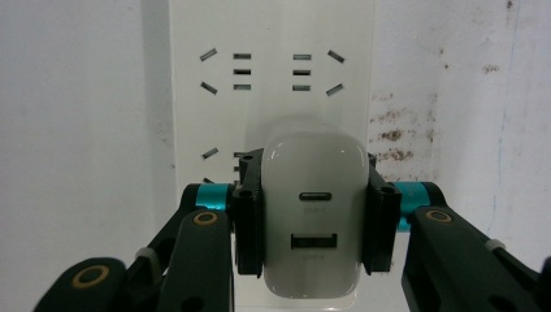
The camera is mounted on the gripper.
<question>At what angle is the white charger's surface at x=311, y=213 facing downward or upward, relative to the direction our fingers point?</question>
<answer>up by 7°</answer>
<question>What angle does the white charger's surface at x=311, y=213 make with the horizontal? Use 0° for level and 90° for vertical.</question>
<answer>2°</answer>
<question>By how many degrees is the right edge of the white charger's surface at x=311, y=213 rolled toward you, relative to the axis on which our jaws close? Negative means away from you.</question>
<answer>0</answer>
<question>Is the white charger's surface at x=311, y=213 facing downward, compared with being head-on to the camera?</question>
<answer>yes</answer>
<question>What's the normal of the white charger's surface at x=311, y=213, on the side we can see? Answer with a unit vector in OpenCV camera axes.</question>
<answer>[0.01, 0.20, -0.98]</answer>
